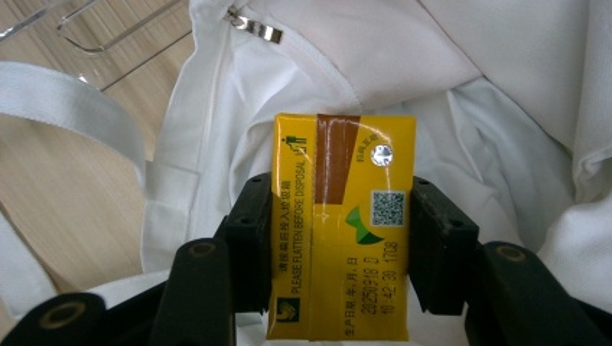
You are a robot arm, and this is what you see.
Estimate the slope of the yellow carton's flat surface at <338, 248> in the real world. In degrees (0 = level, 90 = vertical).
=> 2°
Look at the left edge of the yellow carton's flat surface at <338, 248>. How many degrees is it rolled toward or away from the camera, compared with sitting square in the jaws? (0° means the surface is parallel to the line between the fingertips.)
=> toward the camera by 1°
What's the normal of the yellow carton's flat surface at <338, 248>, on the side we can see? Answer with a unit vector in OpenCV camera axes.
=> x=0.02, y=-0.02, z=-1.00
